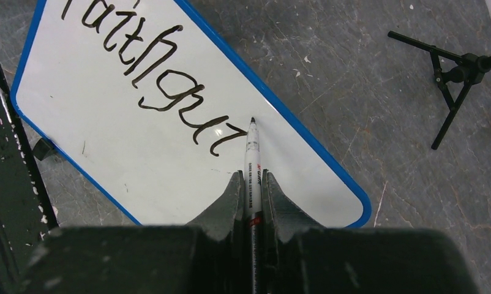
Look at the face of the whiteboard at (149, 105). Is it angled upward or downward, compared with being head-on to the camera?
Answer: Downward
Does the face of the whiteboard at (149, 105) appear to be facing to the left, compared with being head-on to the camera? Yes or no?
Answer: Yes
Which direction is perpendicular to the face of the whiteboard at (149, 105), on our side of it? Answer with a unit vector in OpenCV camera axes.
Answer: [-0.33, 0.40, -0.85]
